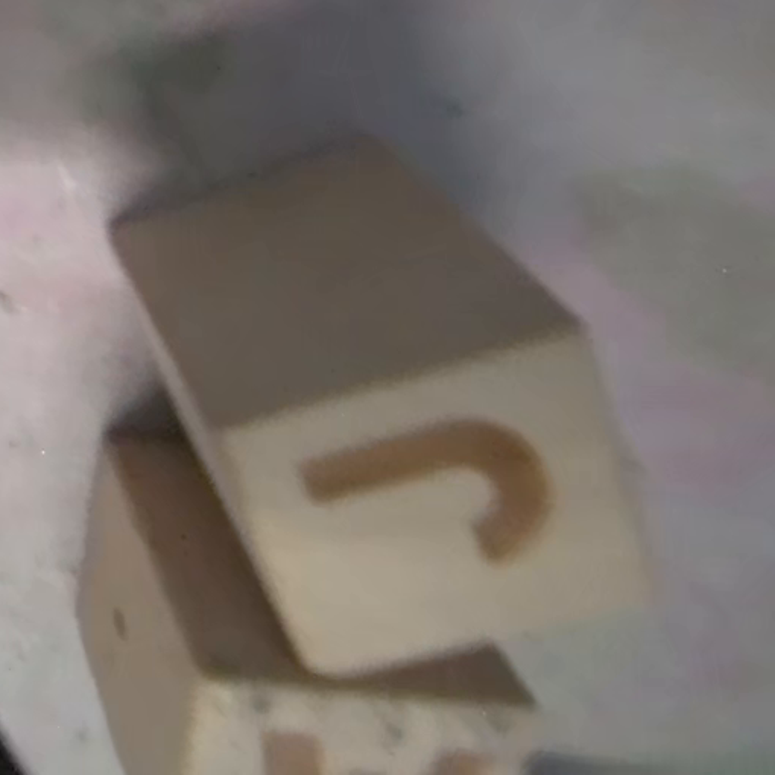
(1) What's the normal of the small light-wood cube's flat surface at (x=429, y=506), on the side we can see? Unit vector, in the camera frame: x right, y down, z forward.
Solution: (0.42, 0.59, -0.69)
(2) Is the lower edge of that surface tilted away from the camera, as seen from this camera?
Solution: yes
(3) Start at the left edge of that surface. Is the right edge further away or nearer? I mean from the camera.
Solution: further away
